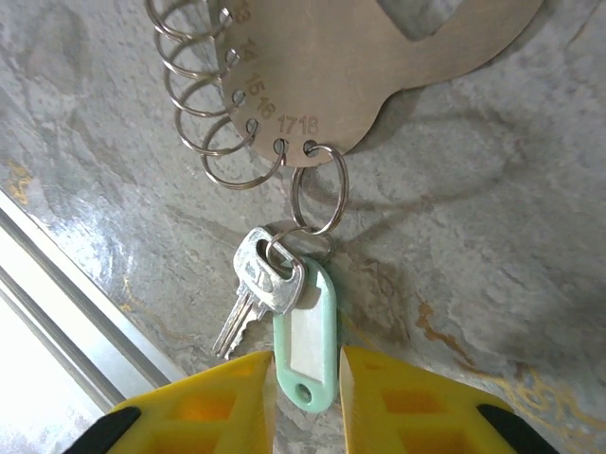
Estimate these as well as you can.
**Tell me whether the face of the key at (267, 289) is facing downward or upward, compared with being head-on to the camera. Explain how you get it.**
Normal (right, down, forward): [-0.47, 0.25, -0.85]
Result: down

